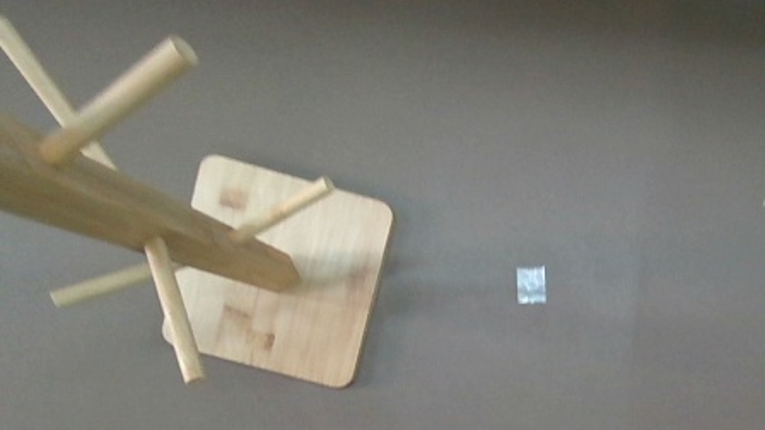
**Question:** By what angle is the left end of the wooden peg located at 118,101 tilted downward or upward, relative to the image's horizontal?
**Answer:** down by 38°

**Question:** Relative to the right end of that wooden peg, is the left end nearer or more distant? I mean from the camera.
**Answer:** more distant

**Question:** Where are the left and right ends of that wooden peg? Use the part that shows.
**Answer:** 44,159 and 188,46

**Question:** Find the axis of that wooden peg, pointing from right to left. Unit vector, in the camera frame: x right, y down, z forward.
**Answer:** [-0.79, 0.48, 0.39]

